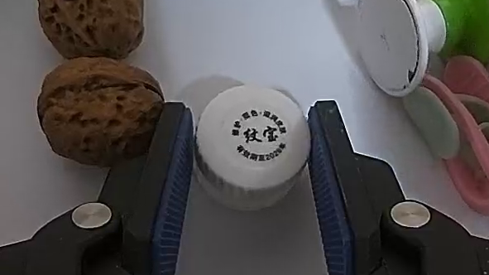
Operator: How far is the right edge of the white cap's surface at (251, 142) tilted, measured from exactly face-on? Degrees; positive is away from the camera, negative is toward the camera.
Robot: 4
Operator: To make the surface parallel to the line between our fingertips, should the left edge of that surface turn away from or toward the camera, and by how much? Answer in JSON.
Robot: {"turn": "away", "degrees": 3}
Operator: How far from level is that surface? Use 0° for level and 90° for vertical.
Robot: 4 deg.
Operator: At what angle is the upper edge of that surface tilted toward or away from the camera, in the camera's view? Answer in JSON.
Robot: {"direction": "away", "degrees": 22}
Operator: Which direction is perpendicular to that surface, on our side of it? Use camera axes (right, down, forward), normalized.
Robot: (0.06, -0.38, -0.92)
